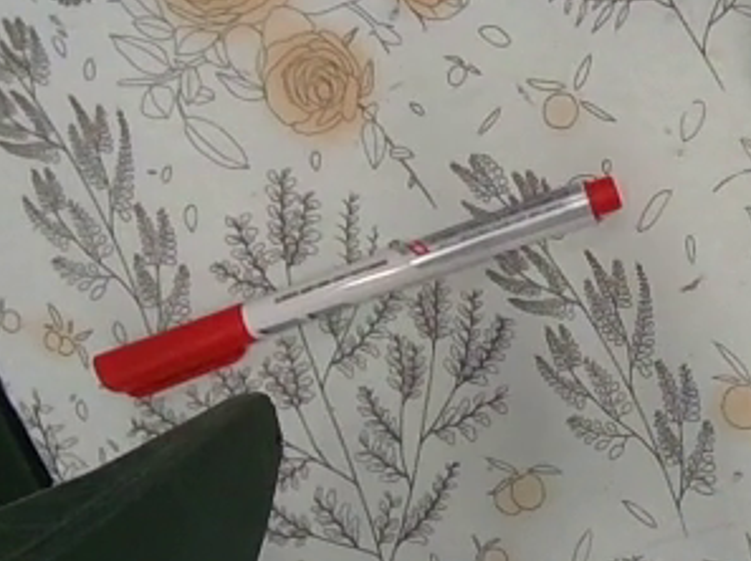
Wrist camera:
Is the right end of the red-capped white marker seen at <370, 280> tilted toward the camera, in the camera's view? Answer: Yes.
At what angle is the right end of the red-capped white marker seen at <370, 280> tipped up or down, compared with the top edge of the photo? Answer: Up by 21°.
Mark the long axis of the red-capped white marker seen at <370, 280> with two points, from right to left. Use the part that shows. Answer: <617, 187> and <101, 382>
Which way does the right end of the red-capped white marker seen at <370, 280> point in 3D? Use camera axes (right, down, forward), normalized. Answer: (0.92, -0.35, -0.18)
